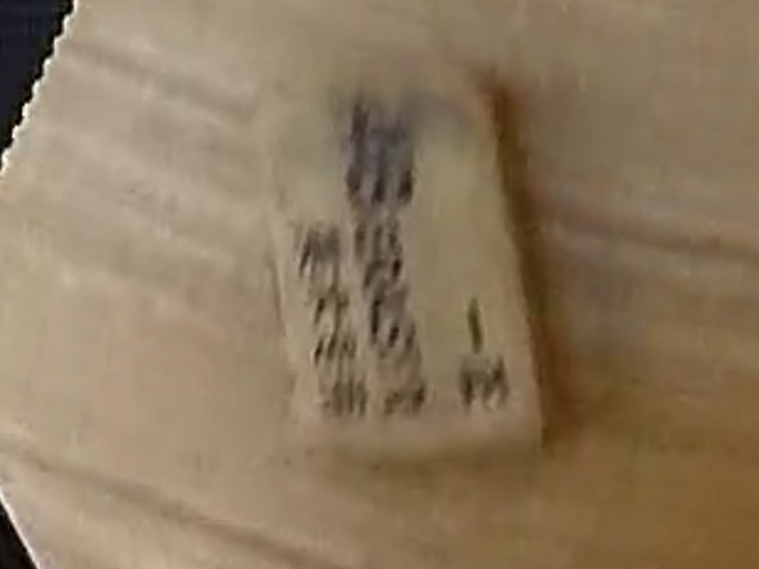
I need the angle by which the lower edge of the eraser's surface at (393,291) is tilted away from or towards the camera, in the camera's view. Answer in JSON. {"direction": "towards", "degrees": 2}
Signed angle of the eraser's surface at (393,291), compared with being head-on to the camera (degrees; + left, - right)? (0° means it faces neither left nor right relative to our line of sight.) 14
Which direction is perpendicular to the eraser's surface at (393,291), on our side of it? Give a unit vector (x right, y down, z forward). [-0.24, -0.04, -0.97]
